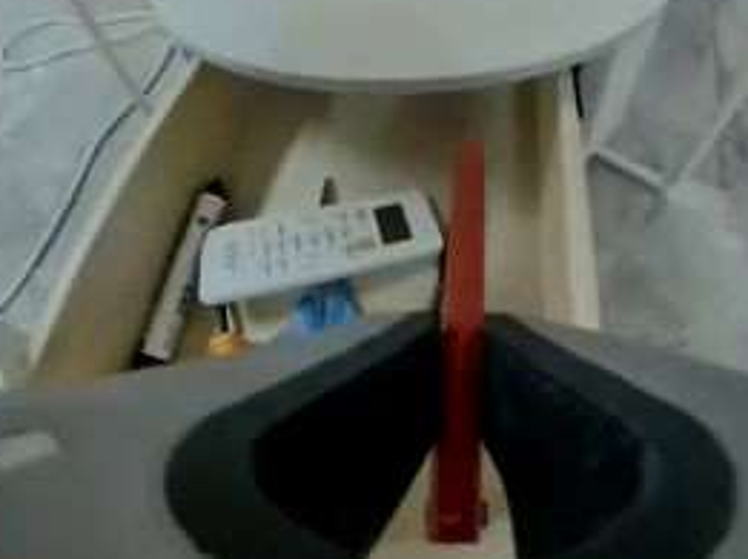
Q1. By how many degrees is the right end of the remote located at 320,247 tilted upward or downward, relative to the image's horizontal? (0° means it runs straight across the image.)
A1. up by 12 deg

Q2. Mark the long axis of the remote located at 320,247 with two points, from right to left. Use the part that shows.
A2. 437,220 and 195,272

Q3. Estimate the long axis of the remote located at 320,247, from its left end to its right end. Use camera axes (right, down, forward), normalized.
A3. x=0.97, y=-0.23, z=-0.06

